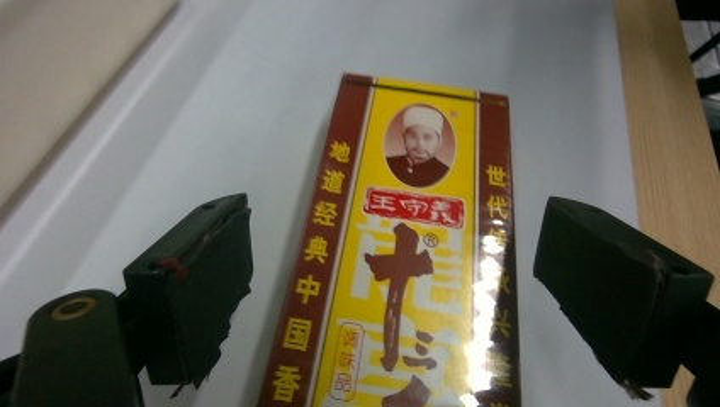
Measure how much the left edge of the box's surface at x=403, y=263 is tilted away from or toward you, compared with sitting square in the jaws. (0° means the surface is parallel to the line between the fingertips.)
Toward me by 2 degrees.
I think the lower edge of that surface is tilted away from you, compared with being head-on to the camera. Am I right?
No.
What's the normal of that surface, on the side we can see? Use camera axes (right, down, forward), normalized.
x=0.03, y=-0.49, z=-0.87
